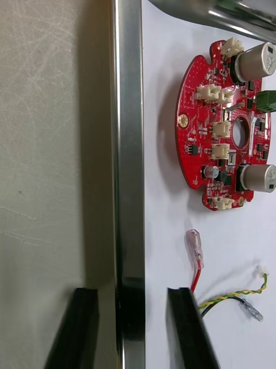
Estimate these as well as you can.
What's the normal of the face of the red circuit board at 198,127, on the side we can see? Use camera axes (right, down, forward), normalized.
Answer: x=0.53, y=0.07, z=-0.85
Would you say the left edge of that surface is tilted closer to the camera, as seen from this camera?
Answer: Yes.
